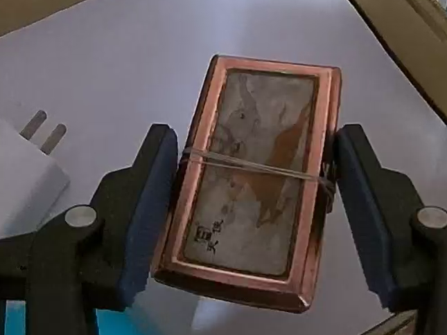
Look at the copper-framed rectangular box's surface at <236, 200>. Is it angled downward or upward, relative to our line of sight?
Up.
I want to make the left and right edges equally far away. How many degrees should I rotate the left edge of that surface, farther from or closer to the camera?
Turn it closer to the camera by 10°.
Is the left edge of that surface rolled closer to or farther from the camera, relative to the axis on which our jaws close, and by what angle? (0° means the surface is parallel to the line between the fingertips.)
Farther by 8°.
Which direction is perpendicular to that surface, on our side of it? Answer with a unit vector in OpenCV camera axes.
[-0.20, -0.36, -0.91]
